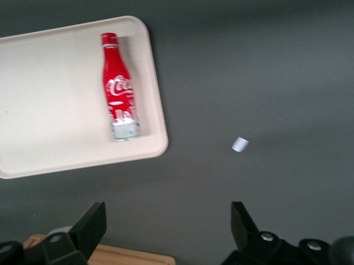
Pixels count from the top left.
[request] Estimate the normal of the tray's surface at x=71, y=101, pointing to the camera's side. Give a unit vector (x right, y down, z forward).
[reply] x=0.00, y=0.24, z=-0.97
